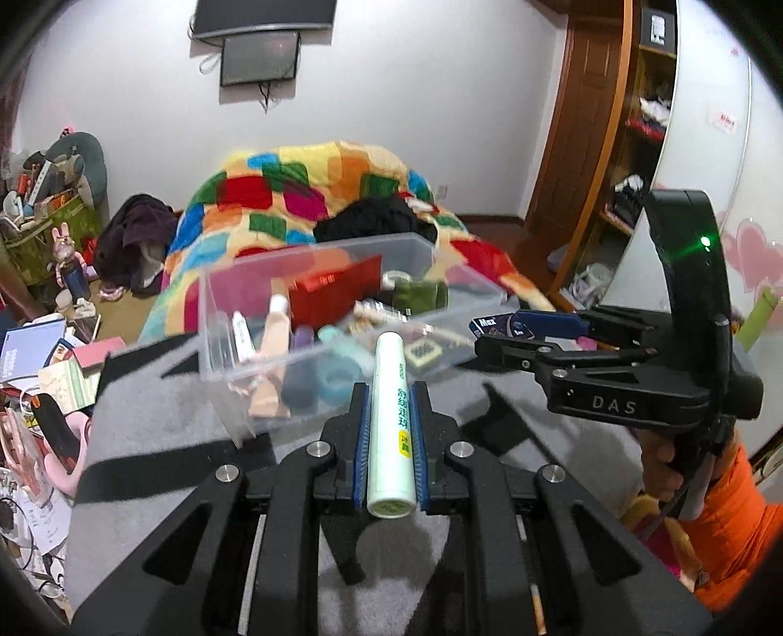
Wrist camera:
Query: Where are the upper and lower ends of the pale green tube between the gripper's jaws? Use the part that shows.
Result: (391, 331) and (392, 518)
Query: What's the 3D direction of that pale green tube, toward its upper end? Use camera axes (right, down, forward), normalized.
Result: [0.00, -0.43, 0.90]
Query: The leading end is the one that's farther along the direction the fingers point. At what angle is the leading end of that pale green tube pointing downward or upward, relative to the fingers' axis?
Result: Up by 10 degrees.
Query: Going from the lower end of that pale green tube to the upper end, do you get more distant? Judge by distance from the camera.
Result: Yep.
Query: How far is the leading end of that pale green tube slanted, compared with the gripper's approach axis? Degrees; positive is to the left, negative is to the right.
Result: 0
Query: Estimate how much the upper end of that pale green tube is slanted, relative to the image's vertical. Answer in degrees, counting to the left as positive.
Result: 0
